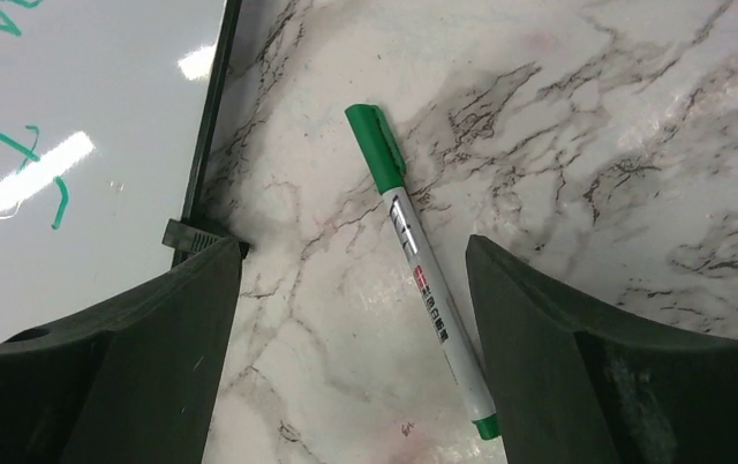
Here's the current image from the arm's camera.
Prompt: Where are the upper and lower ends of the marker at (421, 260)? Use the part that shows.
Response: (358, 103) and (492, 438)

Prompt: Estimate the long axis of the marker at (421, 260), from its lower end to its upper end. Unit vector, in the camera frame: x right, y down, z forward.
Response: x=-0.35, y=-0.93, z=0.13

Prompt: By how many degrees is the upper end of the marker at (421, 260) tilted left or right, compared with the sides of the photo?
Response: Left by 22°

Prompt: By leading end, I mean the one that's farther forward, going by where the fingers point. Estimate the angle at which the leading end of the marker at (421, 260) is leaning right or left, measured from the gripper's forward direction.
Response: Left by 22°

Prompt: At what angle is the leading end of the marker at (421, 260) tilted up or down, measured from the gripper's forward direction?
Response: Up by 27°

